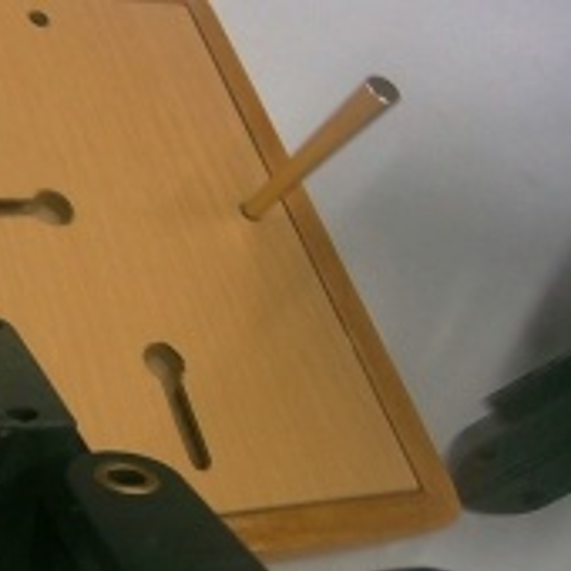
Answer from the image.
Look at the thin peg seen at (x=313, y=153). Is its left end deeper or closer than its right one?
deeper
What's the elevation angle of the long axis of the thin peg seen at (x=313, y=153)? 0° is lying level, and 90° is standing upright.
89 degrees
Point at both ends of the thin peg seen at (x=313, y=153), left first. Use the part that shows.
(x=246, y=216) and (x=390, y=81)
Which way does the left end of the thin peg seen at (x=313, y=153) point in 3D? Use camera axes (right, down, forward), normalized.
(-0.61, 0.52, 0.60)
